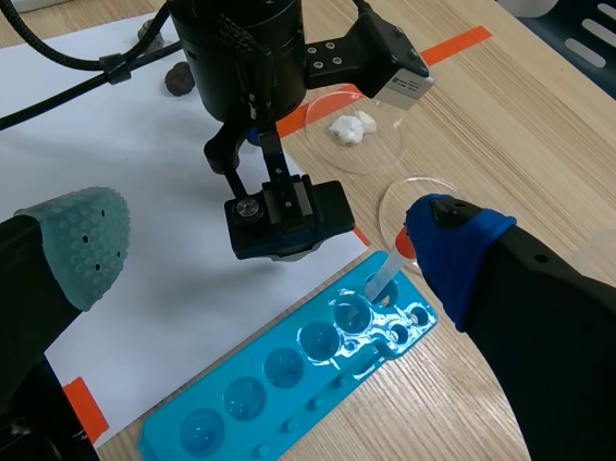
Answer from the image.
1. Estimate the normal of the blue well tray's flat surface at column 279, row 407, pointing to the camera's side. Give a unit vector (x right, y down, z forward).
(0.26, -0.35, -0.90)
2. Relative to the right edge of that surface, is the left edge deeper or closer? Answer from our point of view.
closer
